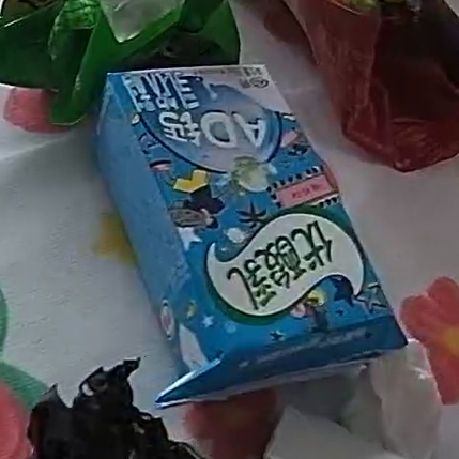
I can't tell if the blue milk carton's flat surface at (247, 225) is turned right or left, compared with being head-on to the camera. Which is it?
Right
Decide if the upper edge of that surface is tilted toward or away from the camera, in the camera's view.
Away
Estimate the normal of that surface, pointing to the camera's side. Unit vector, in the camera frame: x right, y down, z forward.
x=0.37, y=-0.51, z=-0.77
